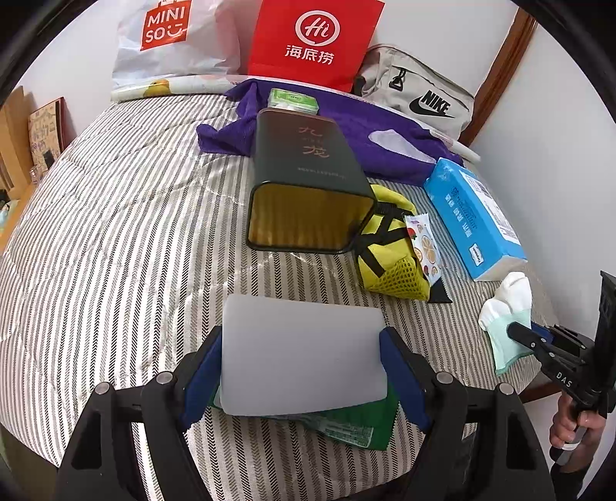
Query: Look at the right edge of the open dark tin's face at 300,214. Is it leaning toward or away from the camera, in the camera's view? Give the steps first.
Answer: Normal (right, down, forward): x=0.13, y=0.82, z=-0.56
Result: away from the camera
